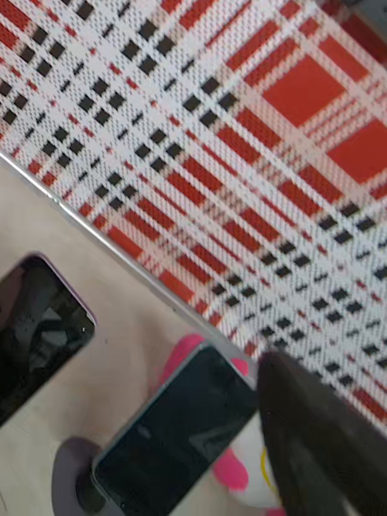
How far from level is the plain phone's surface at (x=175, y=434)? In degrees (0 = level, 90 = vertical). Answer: 54 degrees.
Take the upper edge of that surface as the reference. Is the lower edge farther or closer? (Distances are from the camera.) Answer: Farther.
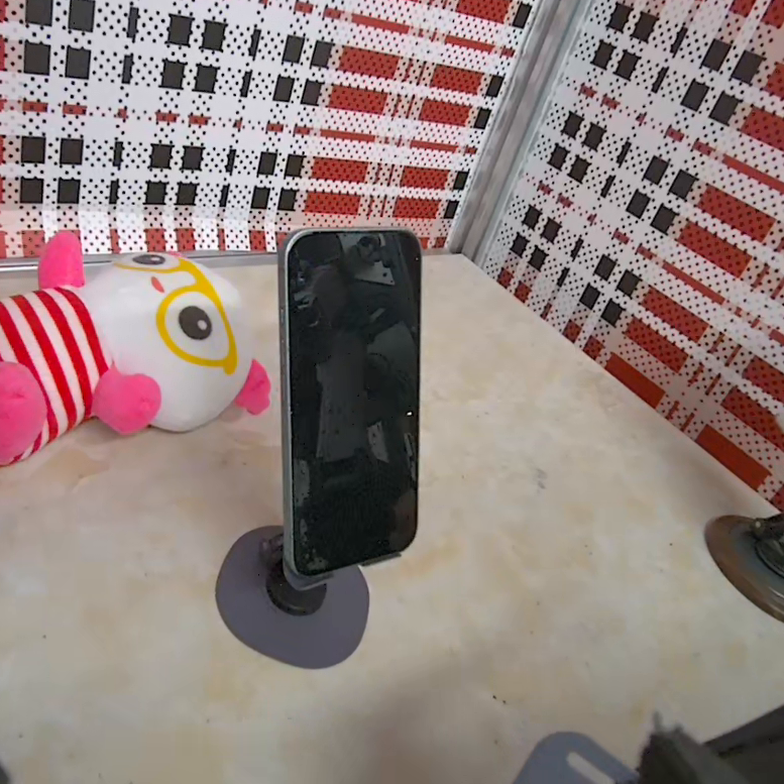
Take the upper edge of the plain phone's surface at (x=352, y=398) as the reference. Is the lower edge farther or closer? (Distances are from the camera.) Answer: Farther.
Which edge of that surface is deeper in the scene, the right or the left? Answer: The right edge.
